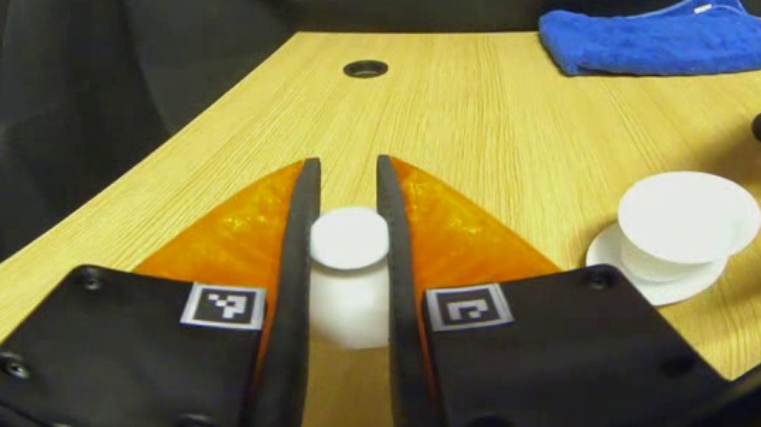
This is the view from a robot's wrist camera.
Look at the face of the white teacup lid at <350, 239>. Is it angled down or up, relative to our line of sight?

Up.

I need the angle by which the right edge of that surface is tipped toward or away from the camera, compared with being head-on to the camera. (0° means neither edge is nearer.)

Toward the camera by 2 degrees.

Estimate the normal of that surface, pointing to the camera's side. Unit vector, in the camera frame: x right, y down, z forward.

(0.00, -0.69, -0.73)

